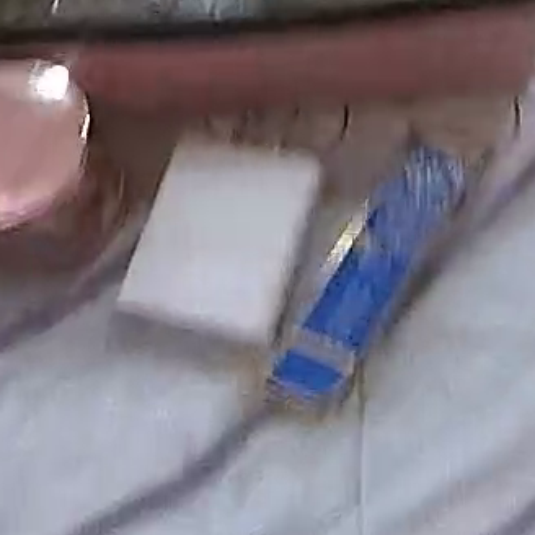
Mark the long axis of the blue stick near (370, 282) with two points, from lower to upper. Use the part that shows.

(289, 407) and (444, 152)

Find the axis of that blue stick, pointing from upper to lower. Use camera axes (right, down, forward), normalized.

x=-0.50, y=0.85, z=-0.14

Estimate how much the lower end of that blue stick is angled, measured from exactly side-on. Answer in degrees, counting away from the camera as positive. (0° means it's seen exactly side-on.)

-10

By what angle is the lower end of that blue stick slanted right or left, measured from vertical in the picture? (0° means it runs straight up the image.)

Left by 31°

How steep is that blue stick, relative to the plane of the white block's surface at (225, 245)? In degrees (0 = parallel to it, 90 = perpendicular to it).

1°

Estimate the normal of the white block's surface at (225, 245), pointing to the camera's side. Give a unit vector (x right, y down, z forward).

x=-0.10, y=-0.25, z=-0.96

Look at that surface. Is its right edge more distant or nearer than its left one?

Nearer

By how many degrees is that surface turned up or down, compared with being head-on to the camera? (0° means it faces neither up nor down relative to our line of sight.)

Up by 16°

